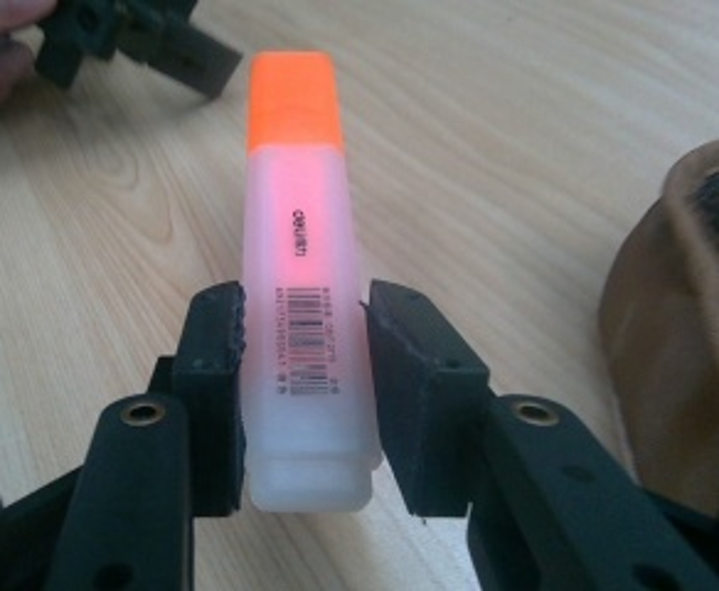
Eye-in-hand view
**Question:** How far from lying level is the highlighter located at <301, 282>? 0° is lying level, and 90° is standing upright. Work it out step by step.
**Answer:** Ends: lower <309, 511>; upper <292, 50>
Axis, upper to lower (right, down, forward): (0.08, 0.89, -0.44)
Up: (0.03, -0.61, -0.79)
Result: 11 deg.

